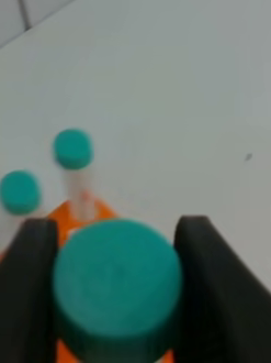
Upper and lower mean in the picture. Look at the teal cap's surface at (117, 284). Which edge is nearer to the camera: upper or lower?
lower
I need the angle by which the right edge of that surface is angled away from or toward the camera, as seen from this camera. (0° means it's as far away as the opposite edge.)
0°
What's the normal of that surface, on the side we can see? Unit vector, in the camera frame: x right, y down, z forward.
[0.02, -0.64, -0.76]
